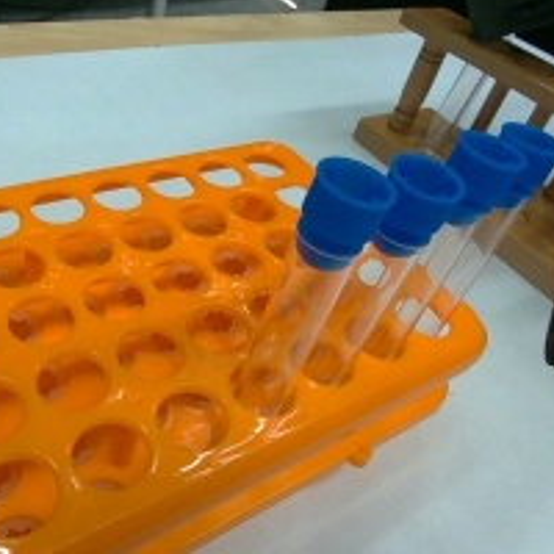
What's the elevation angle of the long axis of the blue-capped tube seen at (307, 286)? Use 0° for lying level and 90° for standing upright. 87°
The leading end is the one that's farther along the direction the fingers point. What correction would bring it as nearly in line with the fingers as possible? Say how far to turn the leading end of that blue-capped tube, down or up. Turn it 66° up
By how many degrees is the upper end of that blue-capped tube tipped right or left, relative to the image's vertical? 24° right
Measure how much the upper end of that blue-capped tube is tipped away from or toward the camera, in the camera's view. 46° toward
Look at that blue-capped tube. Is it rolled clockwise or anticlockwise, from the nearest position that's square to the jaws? Clockwise
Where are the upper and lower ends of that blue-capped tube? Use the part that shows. (361, 163) and (252, 411)
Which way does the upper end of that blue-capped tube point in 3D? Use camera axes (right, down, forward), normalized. x=0.26, y=-0.67, z=-0.69
